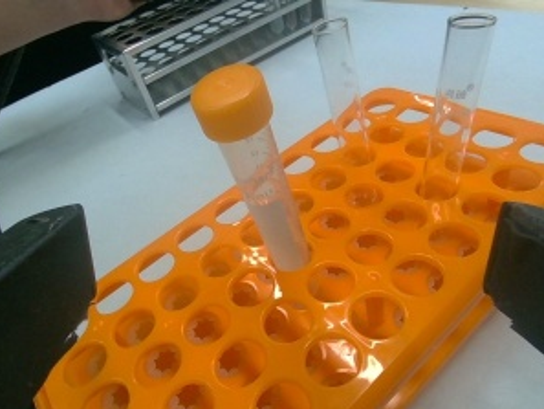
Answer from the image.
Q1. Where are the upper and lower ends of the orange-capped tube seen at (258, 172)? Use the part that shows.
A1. (218, 68) and (295, 270)

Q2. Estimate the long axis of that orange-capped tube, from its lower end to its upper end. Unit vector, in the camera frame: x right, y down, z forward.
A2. [-0.23, -0.62, -0.75]

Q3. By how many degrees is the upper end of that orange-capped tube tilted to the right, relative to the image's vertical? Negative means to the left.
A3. -21

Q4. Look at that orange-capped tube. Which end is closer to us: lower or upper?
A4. the upper end

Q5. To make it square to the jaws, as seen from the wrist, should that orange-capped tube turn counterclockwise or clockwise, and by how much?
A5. turn it clockwise by 18 degrees

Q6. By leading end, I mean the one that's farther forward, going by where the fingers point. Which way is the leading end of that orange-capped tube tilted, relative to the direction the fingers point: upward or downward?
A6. downward

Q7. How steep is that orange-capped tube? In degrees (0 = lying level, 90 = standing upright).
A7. 81 degrees

